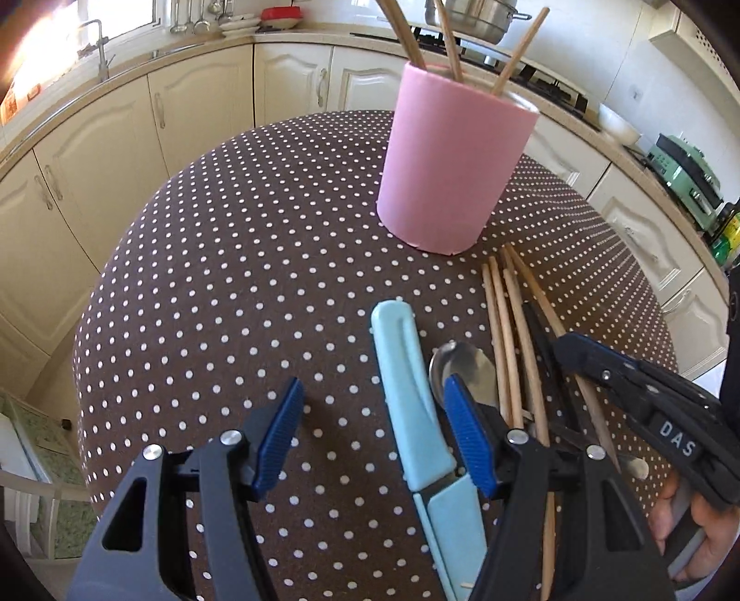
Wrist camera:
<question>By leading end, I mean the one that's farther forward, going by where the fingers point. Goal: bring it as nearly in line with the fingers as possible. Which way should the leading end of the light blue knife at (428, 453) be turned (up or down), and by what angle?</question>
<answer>Turn it down by 49 degrees</answer>
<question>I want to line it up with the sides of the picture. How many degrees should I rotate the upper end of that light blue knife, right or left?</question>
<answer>Turn it right by 18 degrees</answer>
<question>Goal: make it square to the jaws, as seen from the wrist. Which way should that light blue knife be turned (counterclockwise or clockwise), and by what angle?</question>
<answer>Turn it clockwise by 22 degrees</answer>
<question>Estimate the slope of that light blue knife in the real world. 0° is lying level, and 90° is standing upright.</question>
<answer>4 degrees</answer>
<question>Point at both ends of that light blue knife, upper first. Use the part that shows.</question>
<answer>(377, 303) and (475, 597)</answer>
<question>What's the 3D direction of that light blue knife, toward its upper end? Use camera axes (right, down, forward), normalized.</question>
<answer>[-0.28, -0.85, 0.44]</answer>
